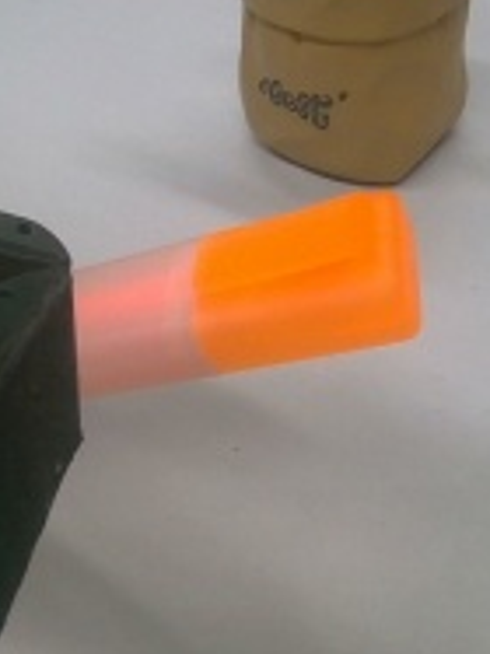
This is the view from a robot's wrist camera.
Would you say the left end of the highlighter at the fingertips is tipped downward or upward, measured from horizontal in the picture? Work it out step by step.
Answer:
Ends: left (68, 338); right (420, 261)
Result: downward
